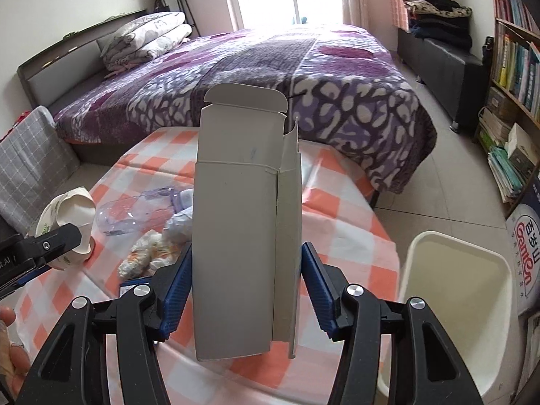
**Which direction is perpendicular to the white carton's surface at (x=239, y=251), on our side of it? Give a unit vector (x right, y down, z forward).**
x=0.37, y=-0.15, z=-0.92

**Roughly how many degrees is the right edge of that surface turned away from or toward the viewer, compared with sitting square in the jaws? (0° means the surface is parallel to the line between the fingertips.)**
17 deg away from the viewer

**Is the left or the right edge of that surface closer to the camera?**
The left edge

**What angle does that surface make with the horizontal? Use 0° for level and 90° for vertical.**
41 deg

